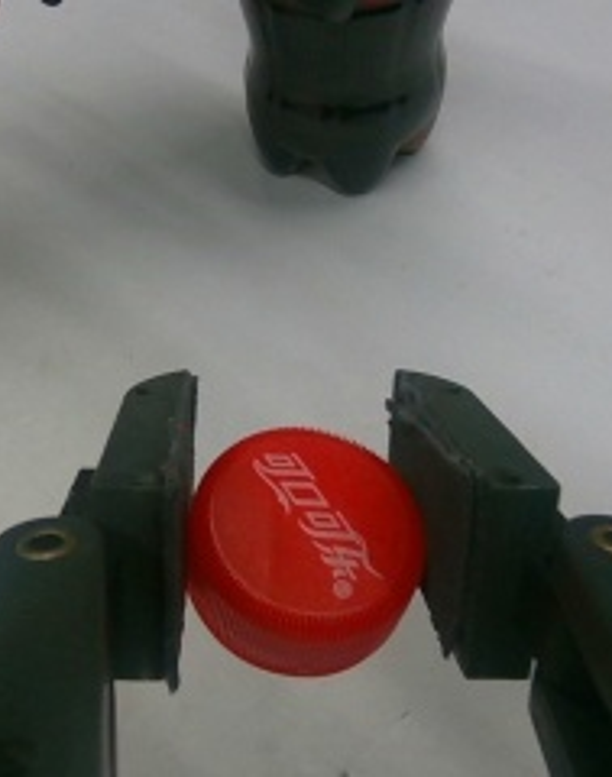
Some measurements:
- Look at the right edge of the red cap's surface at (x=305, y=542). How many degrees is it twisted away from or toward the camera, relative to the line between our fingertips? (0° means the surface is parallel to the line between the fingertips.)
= 3 degrees away
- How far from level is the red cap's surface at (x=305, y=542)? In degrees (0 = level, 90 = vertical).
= 11 degrees
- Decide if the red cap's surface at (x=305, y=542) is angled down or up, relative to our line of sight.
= Up
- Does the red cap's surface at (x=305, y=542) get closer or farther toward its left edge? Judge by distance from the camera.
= Closer
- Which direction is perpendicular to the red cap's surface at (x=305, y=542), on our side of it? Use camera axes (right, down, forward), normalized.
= x=0.13, y=-0.62, z=-0.78
